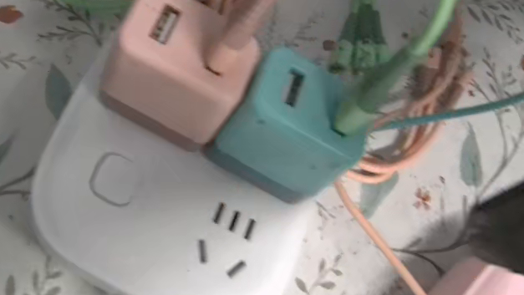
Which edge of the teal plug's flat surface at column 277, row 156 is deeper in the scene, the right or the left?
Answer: the left edge
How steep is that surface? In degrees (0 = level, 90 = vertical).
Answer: 83°
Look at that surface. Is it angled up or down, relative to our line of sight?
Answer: down
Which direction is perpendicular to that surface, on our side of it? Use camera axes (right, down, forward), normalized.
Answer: [-0.30, 0.81, -0.49]
